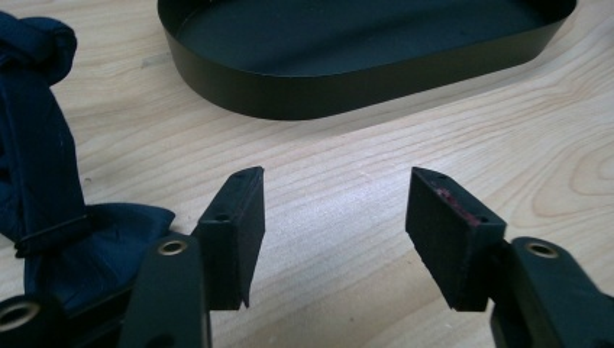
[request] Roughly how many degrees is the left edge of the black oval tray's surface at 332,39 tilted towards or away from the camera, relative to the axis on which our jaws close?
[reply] Towards by 4 degrees
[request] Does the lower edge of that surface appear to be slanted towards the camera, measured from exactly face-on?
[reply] Yes
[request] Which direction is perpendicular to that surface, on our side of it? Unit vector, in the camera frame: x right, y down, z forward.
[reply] (0.07, -0.56, -0.83)
